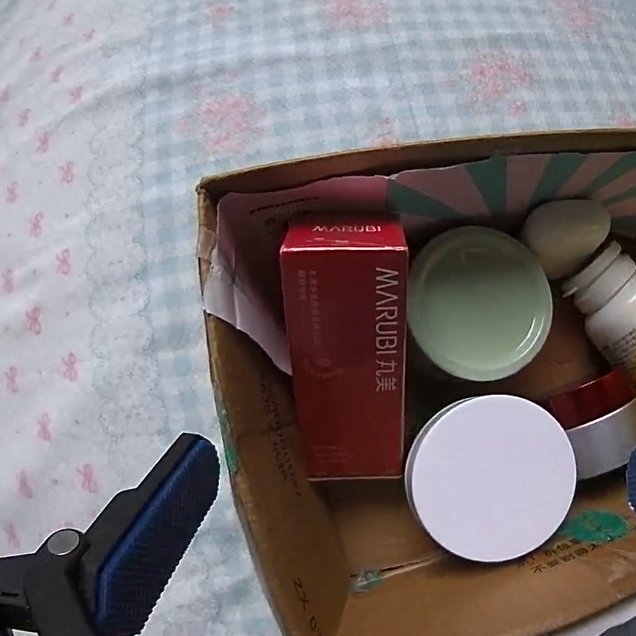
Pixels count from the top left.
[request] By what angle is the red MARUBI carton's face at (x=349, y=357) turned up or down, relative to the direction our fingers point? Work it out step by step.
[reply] Normal (right, down, forward): [-0.07, 0.46, -0.88]
Fingers: [0.20, -0.30, 0.93]
Result: down by 10°
